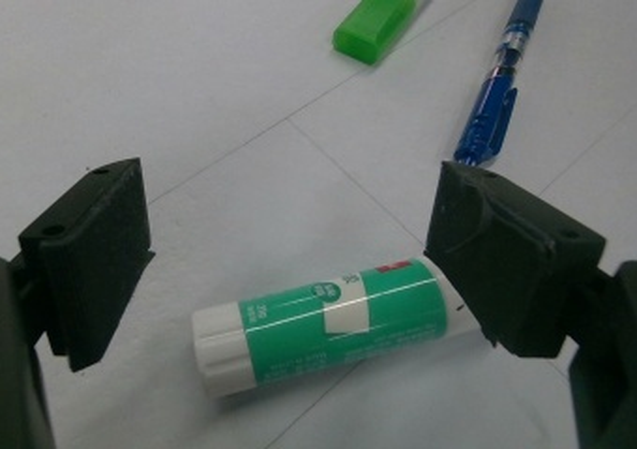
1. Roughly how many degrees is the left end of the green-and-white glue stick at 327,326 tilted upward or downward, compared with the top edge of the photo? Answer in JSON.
{"direction": "down", "degrees": 15}
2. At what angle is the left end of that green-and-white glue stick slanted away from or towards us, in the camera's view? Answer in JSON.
{"direction": "towards", "degrees": 12}
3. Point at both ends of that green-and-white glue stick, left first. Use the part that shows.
197,360 and 464,289
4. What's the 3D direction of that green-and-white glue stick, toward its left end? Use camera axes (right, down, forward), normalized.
(-0.95, 0.23, -0.23)
